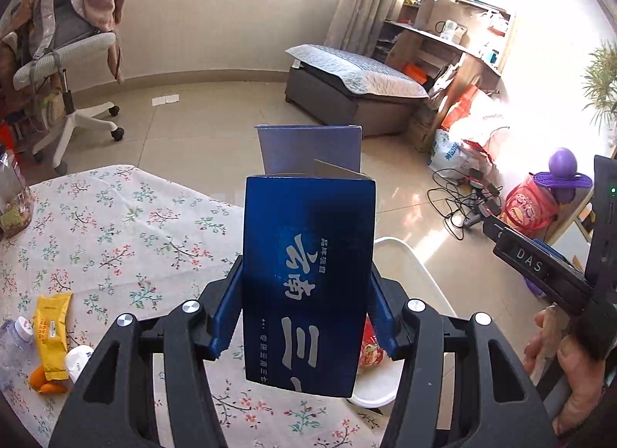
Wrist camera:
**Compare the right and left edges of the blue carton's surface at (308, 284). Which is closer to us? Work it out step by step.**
Normal (right, down, forward): (-0.15, 0.00, -0.99)
Result: the right edge

